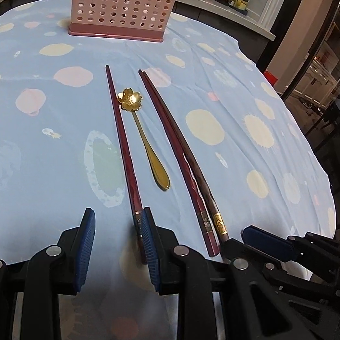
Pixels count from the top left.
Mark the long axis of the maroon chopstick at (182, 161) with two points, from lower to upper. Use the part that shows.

(214, 256) and (139, 69)

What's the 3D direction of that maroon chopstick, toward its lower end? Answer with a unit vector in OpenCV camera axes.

[0.31, 0.86, -0.41]

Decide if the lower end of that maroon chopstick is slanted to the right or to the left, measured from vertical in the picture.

right

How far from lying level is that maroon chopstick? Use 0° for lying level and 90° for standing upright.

1°

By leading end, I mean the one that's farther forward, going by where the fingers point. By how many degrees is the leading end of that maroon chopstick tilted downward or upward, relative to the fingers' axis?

43° up

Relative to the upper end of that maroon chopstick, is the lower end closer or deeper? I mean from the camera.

closer

